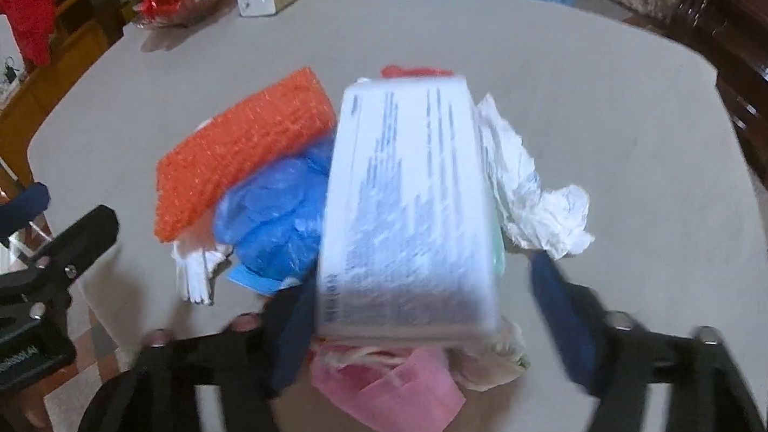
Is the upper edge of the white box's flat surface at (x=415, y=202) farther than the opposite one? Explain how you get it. Normal (right, down, forward): [-0.18, -0.42, -0.89]
Result: yes
